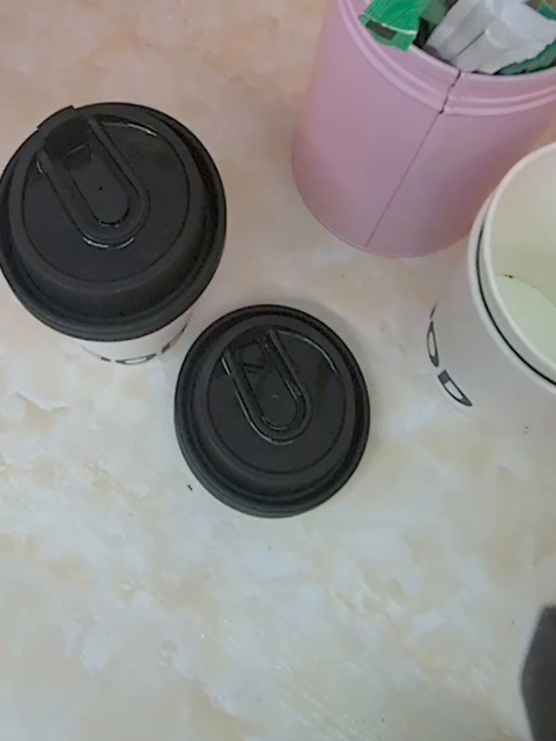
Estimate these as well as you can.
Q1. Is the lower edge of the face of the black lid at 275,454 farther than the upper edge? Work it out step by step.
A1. Normal (right, down, forward): [0.14, -0.25, -0.96]
Result: nope

